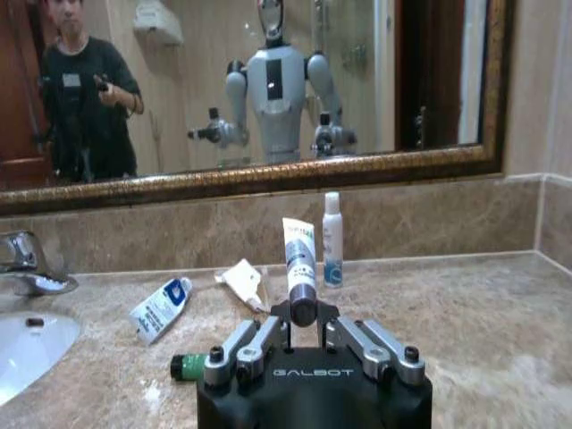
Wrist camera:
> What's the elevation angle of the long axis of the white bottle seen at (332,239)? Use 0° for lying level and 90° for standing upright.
1 degree
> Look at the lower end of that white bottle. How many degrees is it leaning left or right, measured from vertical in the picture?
1 degree right
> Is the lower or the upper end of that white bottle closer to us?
Upper
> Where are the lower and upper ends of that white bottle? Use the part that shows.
(333,287) and (332,192)
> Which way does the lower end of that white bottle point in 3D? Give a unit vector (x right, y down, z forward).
(0.05, 0.98, 0.17)
